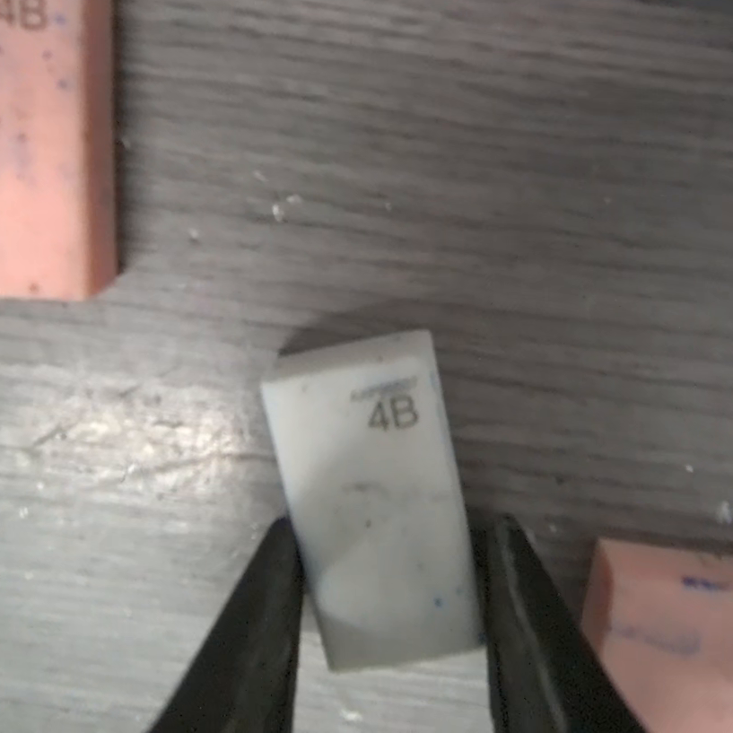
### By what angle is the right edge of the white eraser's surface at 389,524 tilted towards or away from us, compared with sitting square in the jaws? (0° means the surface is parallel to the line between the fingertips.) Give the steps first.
Normal (right, down, forward): [-0.04, 0.27, -0.96]
Line between the fingertips: [1.00, 0.02, -0.07]
Result: 2 deg away

